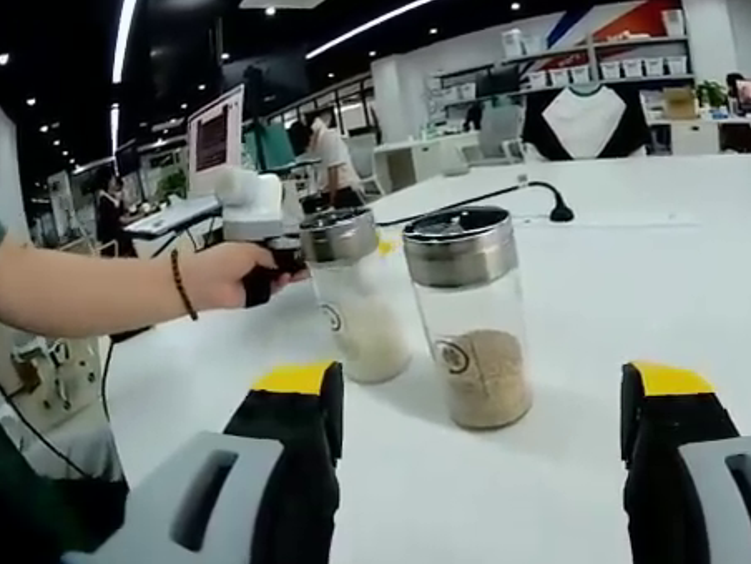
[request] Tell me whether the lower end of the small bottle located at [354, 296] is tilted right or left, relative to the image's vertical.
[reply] right
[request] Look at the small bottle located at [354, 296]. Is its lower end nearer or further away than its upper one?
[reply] further away
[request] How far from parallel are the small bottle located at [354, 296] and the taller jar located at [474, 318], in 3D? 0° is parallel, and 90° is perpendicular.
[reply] 2°
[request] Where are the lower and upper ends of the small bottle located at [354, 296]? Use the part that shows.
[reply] [384, 381] and [330, 209]
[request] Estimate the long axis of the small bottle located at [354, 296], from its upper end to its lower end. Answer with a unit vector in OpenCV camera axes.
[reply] x=0.24, y=0.90, z=0.36
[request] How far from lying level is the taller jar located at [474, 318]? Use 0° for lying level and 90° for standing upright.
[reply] 88°
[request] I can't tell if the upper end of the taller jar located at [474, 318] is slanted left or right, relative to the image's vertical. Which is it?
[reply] left
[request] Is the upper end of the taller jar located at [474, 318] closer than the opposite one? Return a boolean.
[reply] true
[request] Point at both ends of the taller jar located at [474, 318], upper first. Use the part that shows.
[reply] [458, 208] and [492, 427]
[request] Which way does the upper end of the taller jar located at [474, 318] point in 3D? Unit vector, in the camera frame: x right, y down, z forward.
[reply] x=-0.21, y=-0.90, z=-0.37
